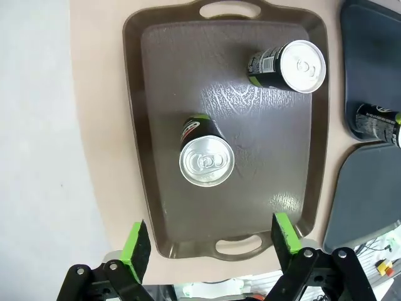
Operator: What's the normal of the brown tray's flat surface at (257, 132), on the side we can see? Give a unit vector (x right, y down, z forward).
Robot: (0.08, 0.31, -0.95)
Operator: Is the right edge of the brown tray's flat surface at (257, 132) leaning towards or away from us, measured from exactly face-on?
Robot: Away from us
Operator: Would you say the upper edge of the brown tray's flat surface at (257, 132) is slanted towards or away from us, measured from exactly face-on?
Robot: Towards us
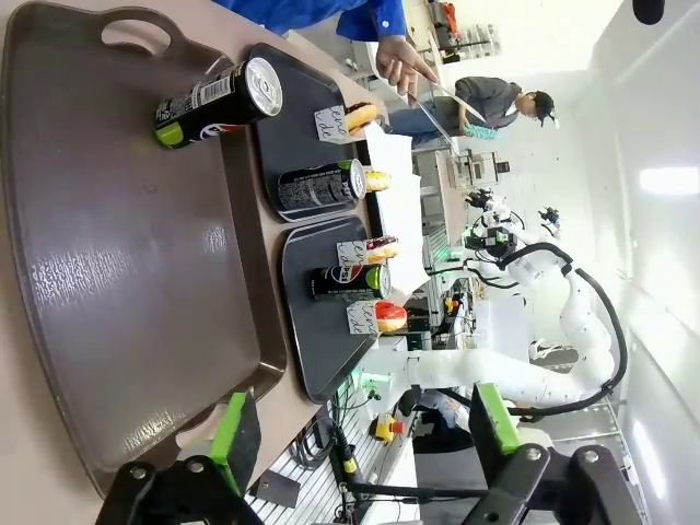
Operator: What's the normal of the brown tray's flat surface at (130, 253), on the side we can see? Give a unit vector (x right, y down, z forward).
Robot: (0.92, -0.09, -0.39)
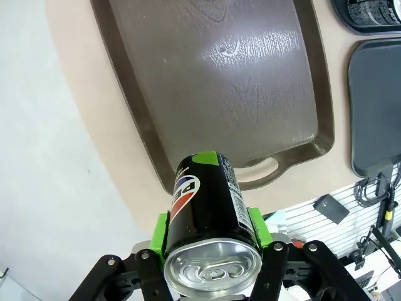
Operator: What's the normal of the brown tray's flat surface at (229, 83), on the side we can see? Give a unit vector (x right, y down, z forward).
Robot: (0.02, 0.42, -0.91)
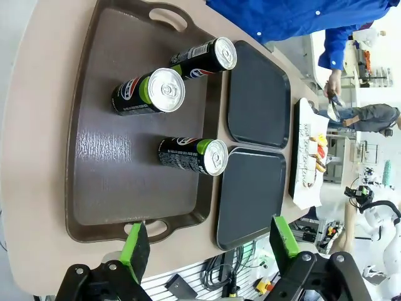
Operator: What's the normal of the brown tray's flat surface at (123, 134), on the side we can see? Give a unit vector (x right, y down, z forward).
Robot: (0.69, 0.06, -0.72)
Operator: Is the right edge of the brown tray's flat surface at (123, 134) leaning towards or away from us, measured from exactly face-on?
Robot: Away from us
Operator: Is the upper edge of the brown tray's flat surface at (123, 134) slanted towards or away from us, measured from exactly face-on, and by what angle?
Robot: 0°
